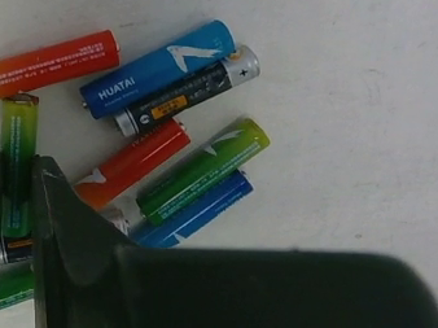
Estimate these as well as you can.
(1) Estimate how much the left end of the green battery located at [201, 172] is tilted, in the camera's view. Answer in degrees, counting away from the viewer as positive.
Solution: -1
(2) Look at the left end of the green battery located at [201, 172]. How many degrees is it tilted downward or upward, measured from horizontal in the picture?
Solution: 36 degrees downward
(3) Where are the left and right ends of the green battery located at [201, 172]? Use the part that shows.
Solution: [143, 213] and [261, 128]
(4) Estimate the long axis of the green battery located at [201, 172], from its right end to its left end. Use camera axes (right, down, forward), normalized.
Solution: [-0.79, 0.61, -0.05]
